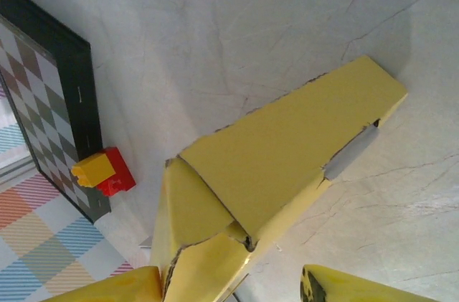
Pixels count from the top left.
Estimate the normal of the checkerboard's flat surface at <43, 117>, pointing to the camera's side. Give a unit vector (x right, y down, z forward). x=-0.58, y=0.47, z=-0.66
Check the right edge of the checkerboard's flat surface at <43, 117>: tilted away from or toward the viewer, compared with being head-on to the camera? Toward the viewer
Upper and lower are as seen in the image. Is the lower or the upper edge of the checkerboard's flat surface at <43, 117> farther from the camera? The lower edge
